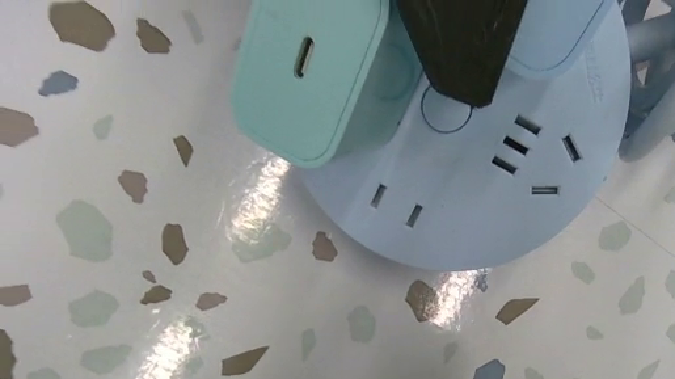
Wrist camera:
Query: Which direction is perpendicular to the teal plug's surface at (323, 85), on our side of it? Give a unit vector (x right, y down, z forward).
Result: [-0.32, 0.21, -0.92]
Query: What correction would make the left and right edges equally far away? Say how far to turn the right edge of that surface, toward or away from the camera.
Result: turn it 20° away from the camera
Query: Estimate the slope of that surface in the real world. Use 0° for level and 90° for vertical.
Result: 29°
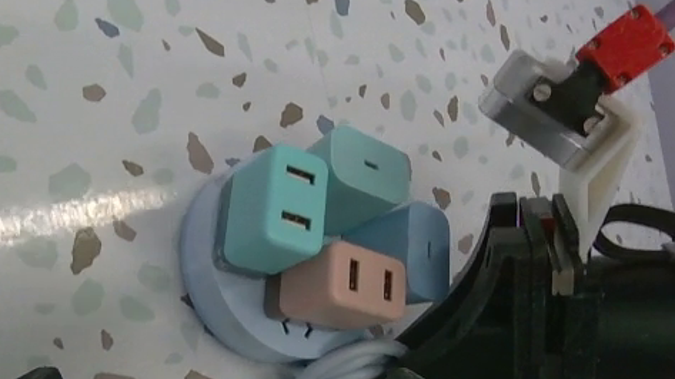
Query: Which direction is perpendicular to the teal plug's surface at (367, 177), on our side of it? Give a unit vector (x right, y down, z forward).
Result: [0.65, -0.31, -0.69]
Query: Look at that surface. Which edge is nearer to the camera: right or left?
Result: left
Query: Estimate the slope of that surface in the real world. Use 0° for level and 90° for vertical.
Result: 6°
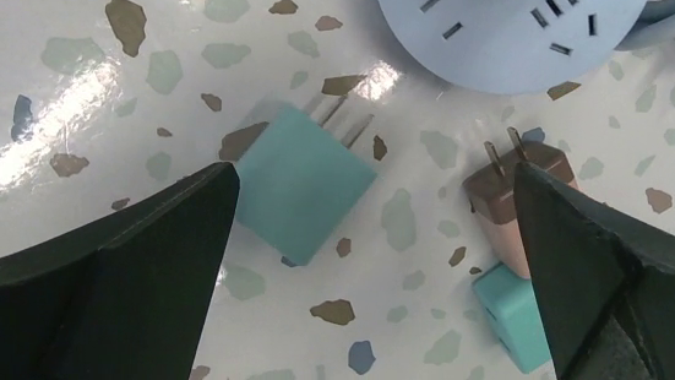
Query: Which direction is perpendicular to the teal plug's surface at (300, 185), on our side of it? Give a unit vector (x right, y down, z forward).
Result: [0.19, 0.30, -0.93]
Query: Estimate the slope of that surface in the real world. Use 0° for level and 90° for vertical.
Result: 1°
